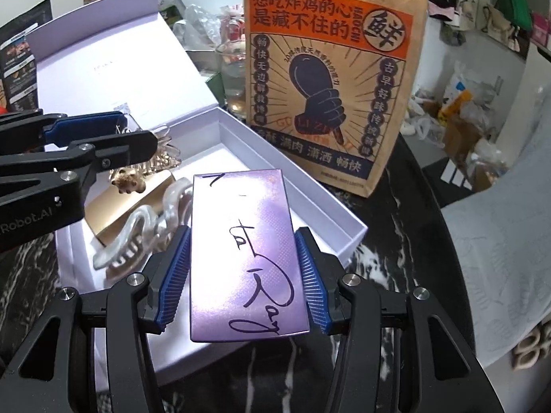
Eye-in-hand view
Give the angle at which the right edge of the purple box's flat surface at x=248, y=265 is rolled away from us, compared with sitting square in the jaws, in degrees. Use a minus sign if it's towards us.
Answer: -1
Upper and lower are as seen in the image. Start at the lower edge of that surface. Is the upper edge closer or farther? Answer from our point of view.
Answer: farther
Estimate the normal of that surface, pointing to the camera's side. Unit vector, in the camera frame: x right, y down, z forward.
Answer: [0.08, -0.50, -0.86]
